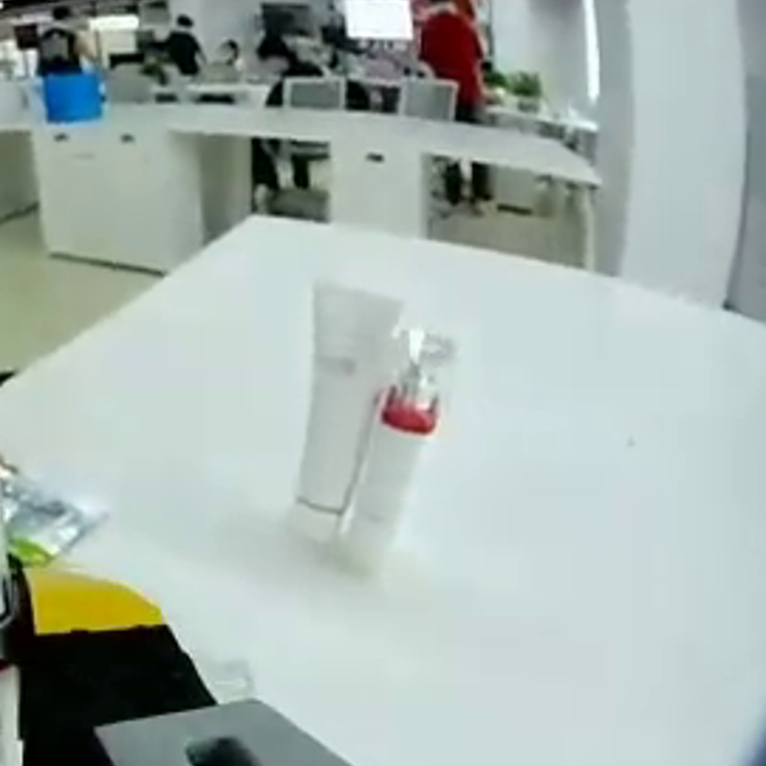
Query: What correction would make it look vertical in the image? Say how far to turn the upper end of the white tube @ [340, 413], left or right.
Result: turn it left by 9 degrees
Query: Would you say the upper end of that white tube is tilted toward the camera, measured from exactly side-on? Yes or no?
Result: yes
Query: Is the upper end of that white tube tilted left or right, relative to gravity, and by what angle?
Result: left by 2 degrees
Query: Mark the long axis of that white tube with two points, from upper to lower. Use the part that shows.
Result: [355, 285] and [314, 539]
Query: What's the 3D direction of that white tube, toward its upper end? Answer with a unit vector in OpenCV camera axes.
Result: x=0.14, y=-0.90, z=-0.41
